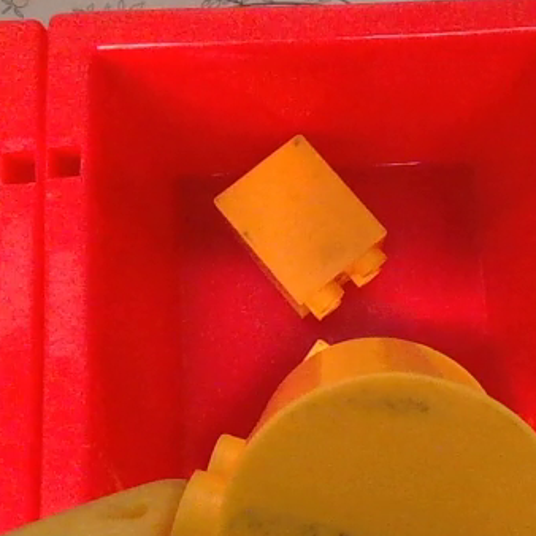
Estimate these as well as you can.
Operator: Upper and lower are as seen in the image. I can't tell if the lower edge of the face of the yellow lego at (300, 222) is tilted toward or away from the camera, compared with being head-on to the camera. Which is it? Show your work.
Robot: Normal (right, down, forward): (-0.07, -0.17, -0.98)
Result: Toward the camera
